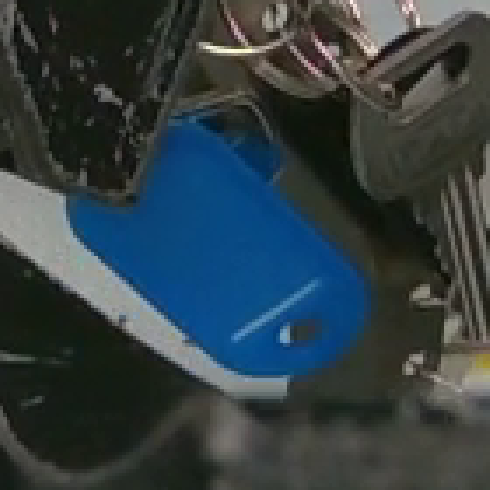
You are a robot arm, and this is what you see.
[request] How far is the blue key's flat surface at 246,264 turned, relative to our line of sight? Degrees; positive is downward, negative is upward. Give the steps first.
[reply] Normal (right, down, forward): [0.16, 0.51, -0.84]
Result: 32
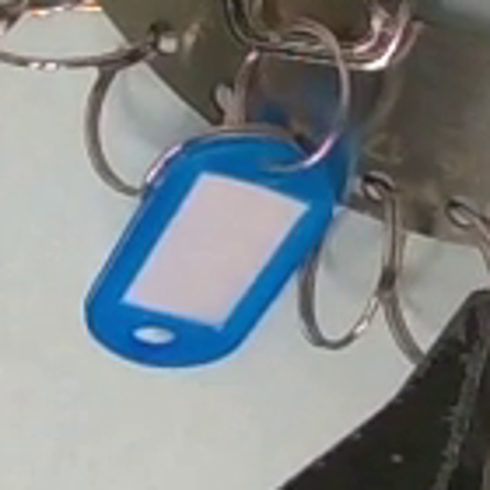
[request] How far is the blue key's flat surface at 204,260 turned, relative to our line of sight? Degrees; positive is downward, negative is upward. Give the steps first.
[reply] Normal (right, down, forward): [-0.31, 0.55, -0.78]
Result: 36
